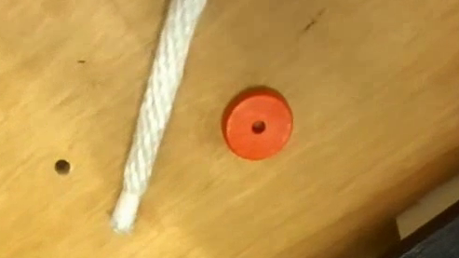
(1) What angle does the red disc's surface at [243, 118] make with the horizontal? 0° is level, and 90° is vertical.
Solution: 3 degrees.
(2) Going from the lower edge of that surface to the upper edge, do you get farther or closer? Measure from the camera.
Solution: Closer.
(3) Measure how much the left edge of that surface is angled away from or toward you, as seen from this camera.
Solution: Toward me by 5 degrees.
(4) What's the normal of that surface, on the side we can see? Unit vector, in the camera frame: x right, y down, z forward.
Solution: x=0.07, y=0.28, z=-0.96
